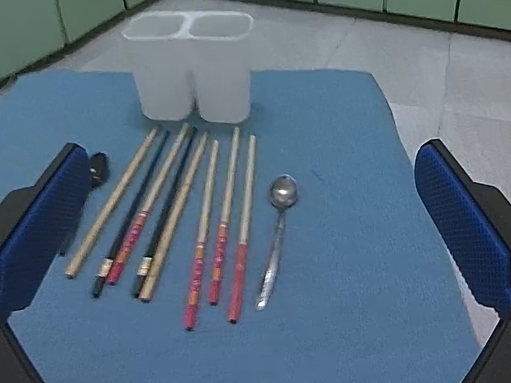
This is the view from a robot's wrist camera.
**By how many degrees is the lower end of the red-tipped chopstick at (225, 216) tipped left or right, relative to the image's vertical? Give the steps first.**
Ends: lower (213, 305); upper (237, 126)
Result: 8 deg left

